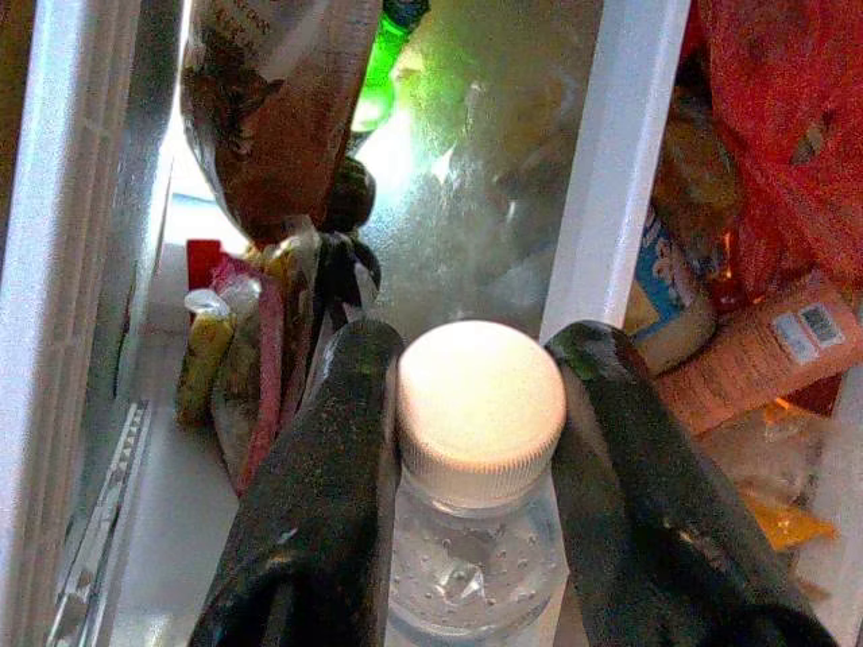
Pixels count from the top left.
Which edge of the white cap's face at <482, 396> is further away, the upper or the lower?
upper
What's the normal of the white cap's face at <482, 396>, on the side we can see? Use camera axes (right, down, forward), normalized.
x=0.04, y=-0.65, z=-0.76
